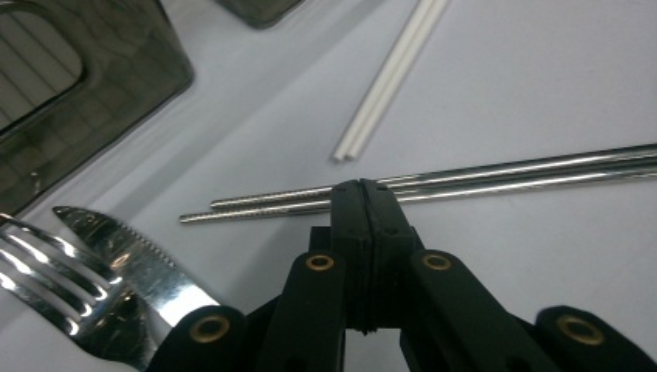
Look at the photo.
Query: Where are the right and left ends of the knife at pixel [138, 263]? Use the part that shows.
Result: [205, 319] and [62, 200]
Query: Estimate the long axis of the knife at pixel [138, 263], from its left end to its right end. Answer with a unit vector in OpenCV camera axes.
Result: (0.82, 0.53, -0.21)
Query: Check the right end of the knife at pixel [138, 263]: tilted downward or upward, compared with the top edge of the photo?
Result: down
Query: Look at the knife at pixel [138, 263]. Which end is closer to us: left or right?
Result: right
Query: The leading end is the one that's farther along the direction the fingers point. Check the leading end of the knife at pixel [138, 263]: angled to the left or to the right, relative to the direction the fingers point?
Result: left
